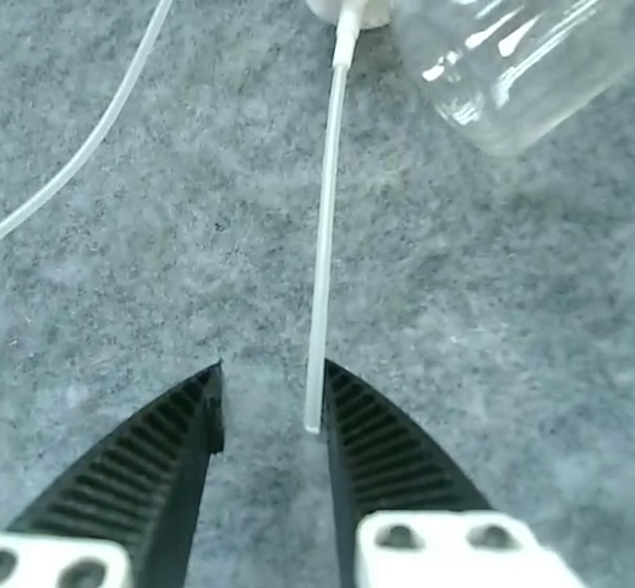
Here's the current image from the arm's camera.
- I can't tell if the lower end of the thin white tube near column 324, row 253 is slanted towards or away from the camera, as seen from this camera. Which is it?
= towards the camera
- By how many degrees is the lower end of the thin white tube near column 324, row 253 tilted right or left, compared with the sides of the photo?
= 4° left
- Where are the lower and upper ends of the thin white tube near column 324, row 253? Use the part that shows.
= column 311, row 432 and column 337, row 64
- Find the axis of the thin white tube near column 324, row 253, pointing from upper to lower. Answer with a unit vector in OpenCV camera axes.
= x=-0.07, y=0.99, z=-0.07
